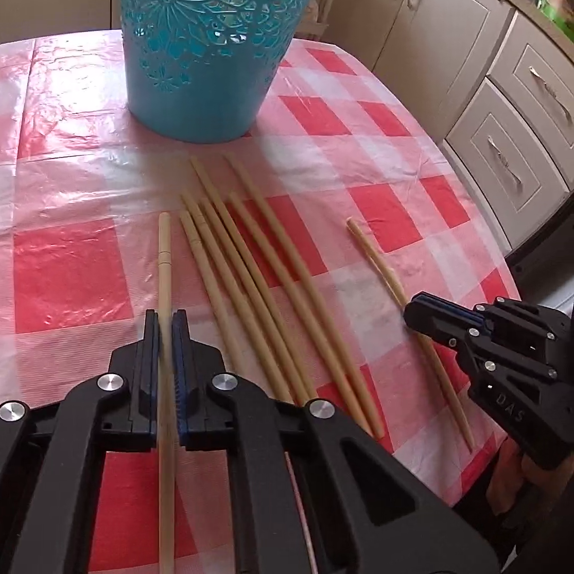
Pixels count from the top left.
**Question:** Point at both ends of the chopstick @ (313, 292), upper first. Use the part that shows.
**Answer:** (228, 152) and (379, 439)

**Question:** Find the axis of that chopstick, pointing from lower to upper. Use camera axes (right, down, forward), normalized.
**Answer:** [-0.47, -0.86, 0.20]

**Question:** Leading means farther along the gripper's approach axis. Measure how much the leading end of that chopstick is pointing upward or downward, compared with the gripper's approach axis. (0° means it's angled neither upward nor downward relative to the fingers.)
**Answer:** 43° up

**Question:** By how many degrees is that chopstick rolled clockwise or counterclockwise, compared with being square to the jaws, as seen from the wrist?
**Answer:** 27° CCW

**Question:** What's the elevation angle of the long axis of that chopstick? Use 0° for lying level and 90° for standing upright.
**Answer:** 1°

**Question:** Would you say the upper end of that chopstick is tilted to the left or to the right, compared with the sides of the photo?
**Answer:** left

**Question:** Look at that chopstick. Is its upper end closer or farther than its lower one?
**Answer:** farther

